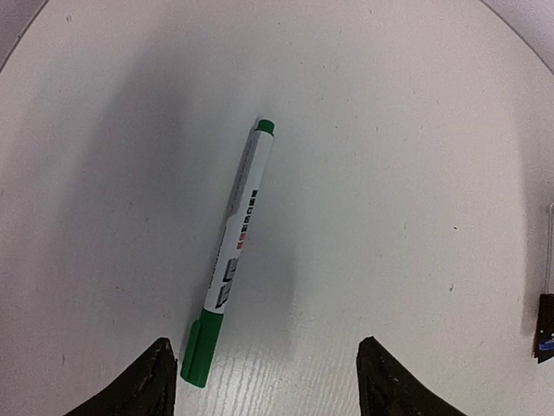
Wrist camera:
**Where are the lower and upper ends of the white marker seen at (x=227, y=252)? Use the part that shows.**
(x=192, y=385) and (x=267, y=119)

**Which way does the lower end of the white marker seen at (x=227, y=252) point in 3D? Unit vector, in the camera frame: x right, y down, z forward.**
[-0.25, 0.95, -0.21]

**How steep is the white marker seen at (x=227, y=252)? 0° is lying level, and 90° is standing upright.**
1 degree

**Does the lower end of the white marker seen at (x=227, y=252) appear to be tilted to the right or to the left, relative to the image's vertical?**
Left

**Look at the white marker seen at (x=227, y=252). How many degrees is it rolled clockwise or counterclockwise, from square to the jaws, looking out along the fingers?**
19 degrees CW

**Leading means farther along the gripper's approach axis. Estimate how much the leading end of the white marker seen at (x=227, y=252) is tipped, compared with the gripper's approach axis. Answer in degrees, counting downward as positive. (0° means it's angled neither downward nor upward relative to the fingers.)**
-51

